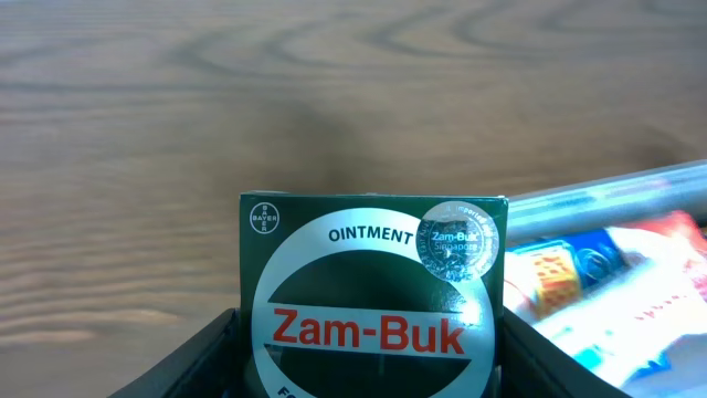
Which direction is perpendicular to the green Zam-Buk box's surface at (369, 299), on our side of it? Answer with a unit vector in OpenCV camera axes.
x=-0.15, y=-0.06, z=-0.99
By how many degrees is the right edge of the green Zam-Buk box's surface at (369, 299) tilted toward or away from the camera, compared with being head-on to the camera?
6 degrees toward the camera
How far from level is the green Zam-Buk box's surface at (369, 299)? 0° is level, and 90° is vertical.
22 degrees
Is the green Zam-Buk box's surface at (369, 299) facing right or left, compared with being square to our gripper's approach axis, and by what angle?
10 degrees left
